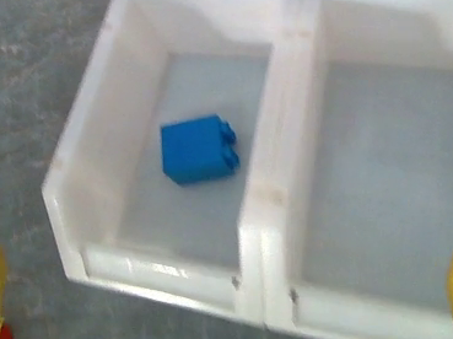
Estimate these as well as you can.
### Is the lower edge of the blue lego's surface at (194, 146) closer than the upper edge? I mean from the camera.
yes

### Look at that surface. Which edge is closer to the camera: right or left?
the right edge

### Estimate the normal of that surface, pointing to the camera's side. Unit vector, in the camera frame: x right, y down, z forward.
x=-0.25, y=-0.29, z=-0.92

